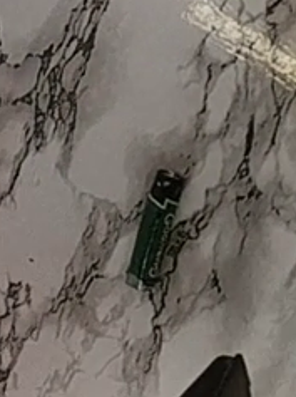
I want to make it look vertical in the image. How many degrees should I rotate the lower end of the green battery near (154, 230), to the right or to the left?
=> turn it to the right by 14°
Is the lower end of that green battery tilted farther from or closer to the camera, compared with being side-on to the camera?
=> farther from the camera
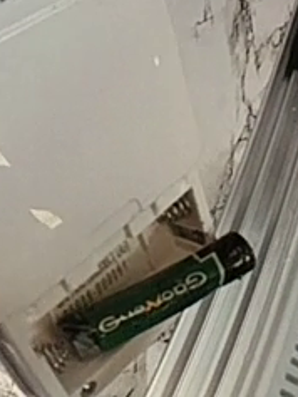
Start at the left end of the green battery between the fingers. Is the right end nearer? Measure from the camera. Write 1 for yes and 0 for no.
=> 0
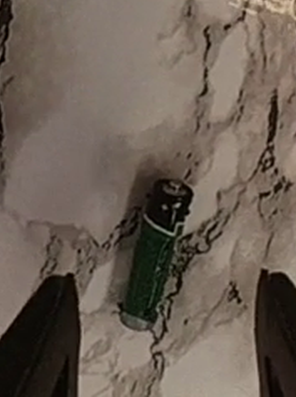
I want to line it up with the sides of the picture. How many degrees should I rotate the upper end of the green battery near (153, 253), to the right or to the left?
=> turn it to the left by 13°
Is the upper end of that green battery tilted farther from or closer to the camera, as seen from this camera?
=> closer to the camera
